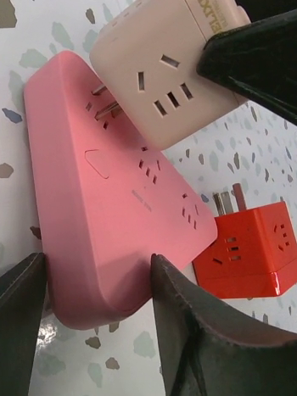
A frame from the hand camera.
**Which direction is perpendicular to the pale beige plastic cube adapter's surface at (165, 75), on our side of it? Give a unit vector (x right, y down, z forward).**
[-0.07, 0.55, -0.83]

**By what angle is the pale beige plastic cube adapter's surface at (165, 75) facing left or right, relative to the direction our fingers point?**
left by 9°

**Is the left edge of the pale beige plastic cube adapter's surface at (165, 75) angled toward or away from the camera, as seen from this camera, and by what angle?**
away from the camera by 1°

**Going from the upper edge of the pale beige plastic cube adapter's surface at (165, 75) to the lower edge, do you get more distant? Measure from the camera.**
yes

